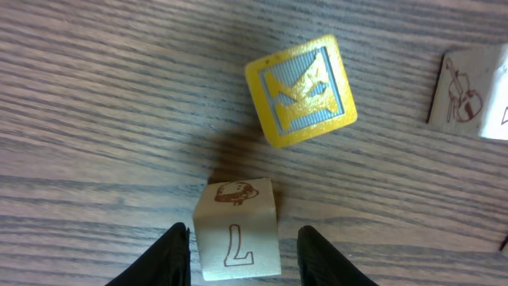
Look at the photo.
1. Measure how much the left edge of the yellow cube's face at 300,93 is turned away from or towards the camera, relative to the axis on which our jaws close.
0°
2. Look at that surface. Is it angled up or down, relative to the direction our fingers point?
Up
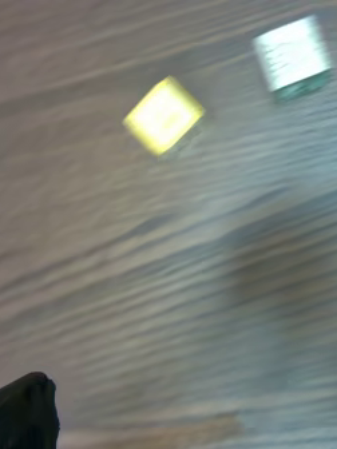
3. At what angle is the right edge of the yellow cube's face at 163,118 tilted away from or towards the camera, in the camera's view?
Towards the camera by 17°
